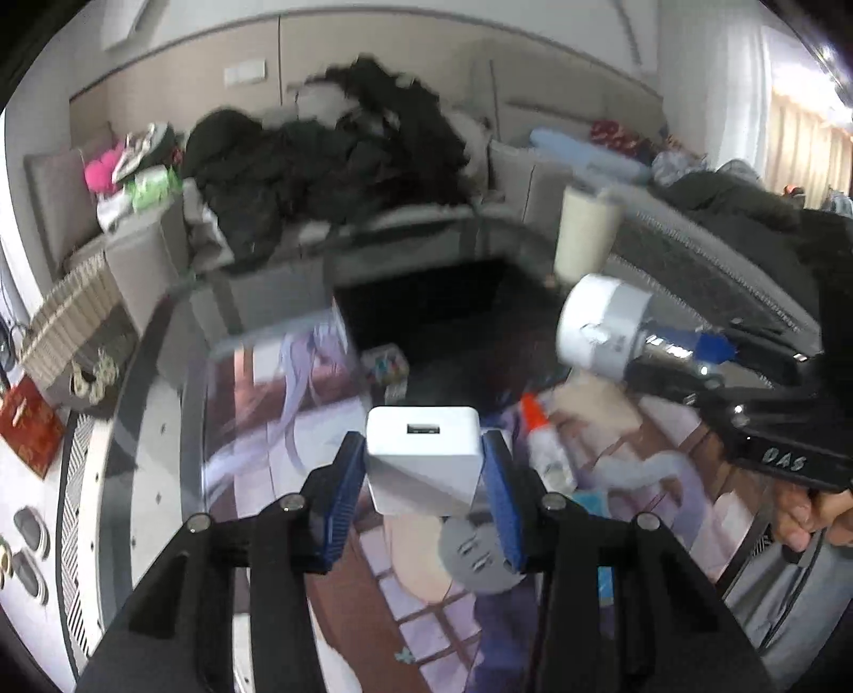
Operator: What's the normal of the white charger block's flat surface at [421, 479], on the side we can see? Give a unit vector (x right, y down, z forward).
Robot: (-0.01, 0.57, -0.82)
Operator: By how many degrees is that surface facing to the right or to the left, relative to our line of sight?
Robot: to the left by 2 degrees
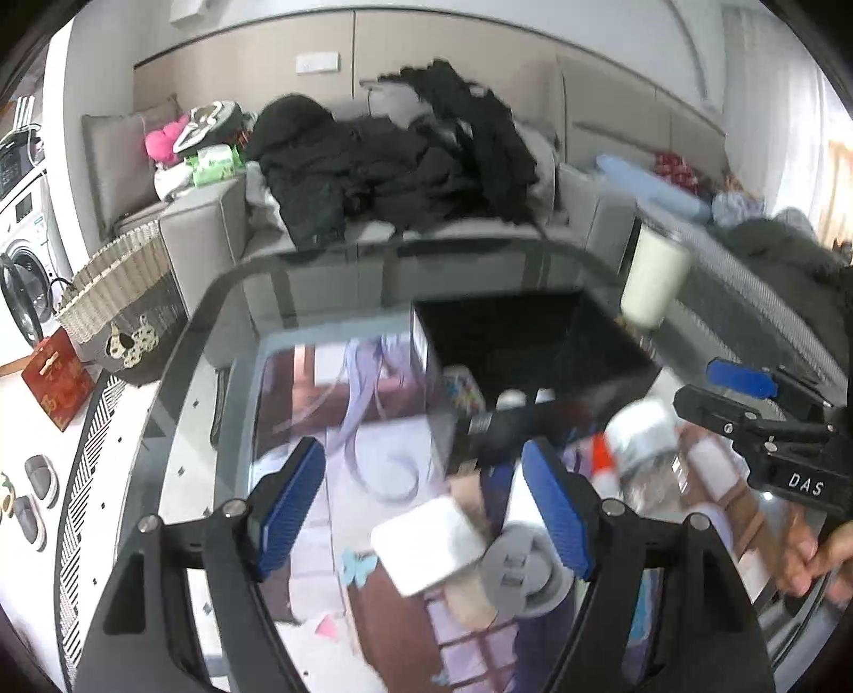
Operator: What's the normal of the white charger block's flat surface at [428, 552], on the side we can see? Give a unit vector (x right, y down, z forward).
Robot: (-0.03, -0.81, -0.58)
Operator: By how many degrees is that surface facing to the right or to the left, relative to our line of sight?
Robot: to the left by 1 degree
